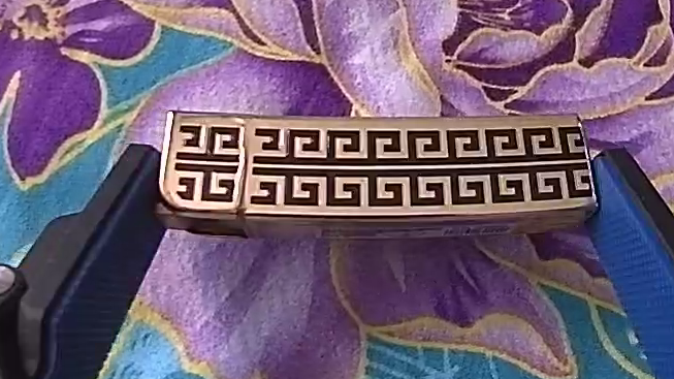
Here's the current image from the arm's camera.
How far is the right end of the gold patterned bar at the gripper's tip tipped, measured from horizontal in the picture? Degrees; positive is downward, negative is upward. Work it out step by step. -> Ends: right x=595, y=169; left x=161, y=173
Result: -1
